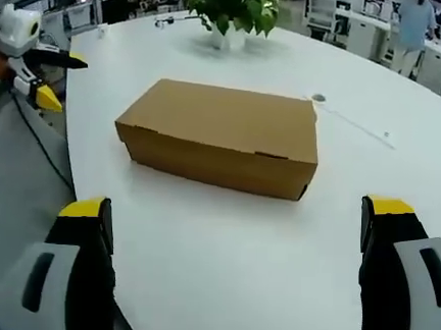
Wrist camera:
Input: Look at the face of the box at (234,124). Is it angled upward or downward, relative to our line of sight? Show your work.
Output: Normal (right, down, forward): x=-0.01, y=-0.66, z=-0.76
Result: up
